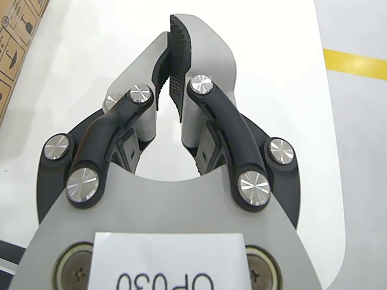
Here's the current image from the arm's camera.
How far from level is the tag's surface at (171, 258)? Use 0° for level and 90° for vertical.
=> 25 degrees.
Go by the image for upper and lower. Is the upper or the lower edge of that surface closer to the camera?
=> The lower edge.
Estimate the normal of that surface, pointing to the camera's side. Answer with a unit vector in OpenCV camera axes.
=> (0.06, -0.49, -0.87)
